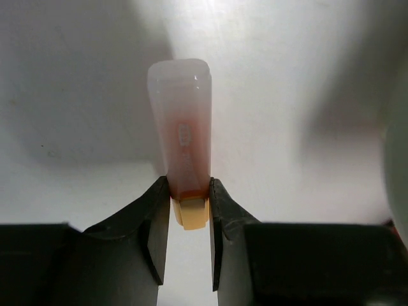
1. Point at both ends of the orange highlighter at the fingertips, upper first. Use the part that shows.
171,60 and 196,229
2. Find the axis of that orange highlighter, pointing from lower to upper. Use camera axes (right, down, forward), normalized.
[-0.06, -0.77, -0.63]
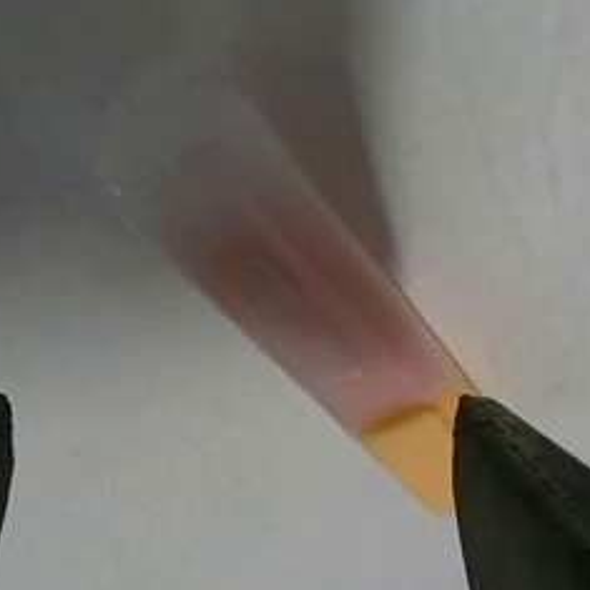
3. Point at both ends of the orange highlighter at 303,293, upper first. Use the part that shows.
127,107 and 480,482
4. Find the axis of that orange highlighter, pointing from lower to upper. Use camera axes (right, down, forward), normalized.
[-0.52, -0.55, -0.66]
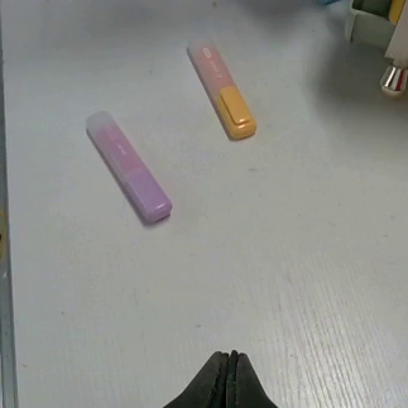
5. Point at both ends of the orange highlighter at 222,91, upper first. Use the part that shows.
197,41 and 246,138
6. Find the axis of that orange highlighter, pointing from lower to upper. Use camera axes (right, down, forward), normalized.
[-0.34, -0.77, 0.55]
